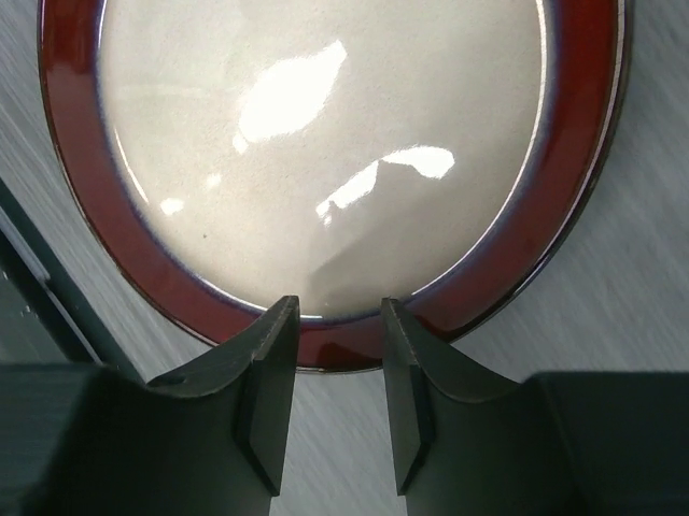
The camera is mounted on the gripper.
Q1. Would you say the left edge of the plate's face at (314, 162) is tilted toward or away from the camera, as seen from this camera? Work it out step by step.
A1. Normal (right, down, forward): [-0.31, 0.23, -0.92]
Result: away from the camera

